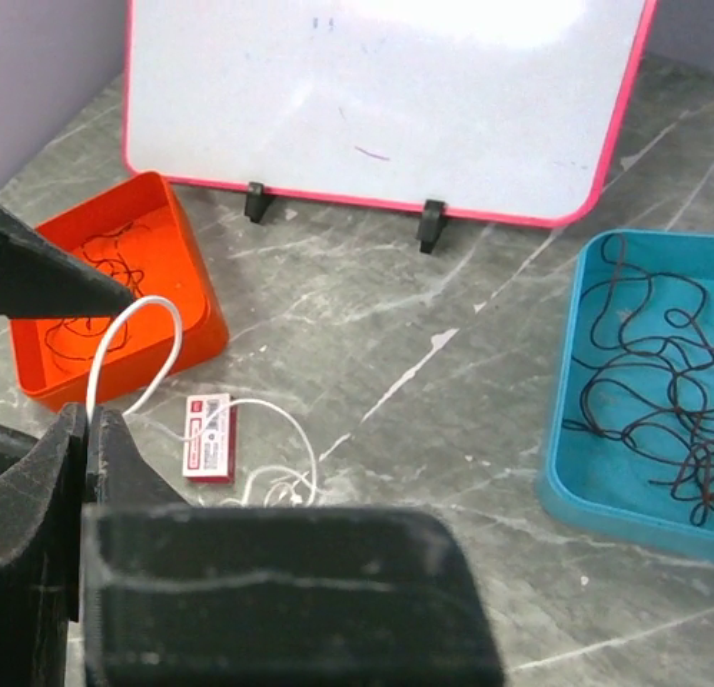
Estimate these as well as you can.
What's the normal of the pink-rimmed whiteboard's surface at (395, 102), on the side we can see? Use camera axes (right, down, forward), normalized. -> (-0.36, 0.23, -0.91)
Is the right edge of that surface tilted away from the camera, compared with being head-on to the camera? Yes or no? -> no
